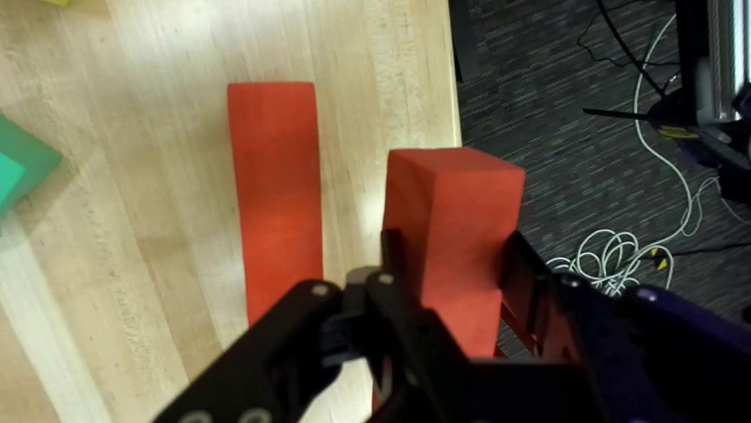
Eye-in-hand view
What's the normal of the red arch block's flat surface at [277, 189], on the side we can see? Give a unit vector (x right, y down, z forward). [0.23, 0.29, -0.93]
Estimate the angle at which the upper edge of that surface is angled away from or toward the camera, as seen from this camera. 14° toward
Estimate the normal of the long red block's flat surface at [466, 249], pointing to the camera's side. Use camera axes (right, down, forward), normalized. [0.25, 0.31, -0.92]
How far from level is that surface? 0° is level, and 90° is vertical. 1°
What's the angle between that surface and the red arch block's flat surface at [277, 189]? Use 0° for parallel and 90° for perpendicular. 2°
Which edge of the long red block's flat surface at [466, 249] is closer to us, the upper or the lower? upper
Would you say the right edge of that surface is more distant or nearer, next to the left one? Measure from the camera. more distant
